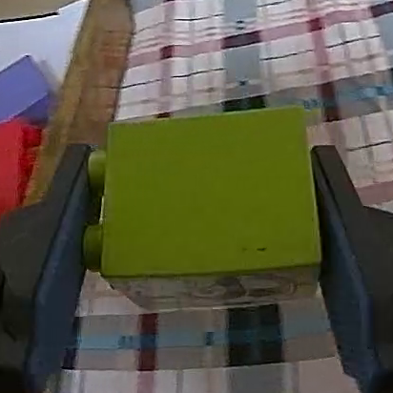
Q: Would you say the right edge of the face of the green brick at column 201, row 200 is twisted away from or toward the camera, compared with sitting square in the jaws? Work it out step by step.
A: Normal (right, down, forward): [-0.15, -0.36, -0.92]
Line between the fingertips: [1.00, 0.00, 0.00]
Result: Toward
